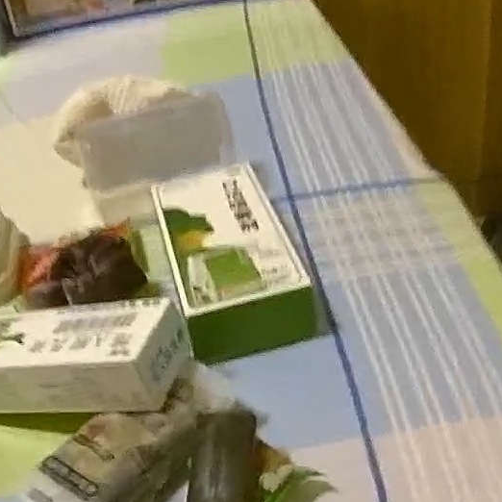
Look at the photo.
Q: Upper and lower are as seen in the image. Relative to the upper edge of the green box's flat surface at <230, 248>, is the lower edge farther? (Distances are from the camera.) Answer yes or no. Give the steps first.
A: Normal (right, down, forward): (-0.13, -0.80, -0.59)
Result: no
